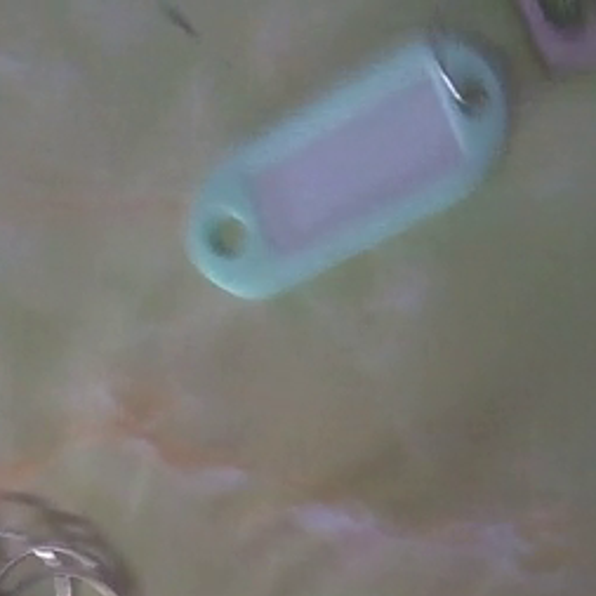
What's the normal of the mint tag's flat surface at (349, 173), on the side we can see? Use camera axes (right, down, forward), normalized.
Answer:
[-0.33, -0.11, -0.94]
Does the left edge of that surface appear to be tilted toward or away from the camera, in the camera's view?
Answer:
away
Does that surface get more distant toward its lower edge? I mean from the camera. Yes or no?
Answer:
no
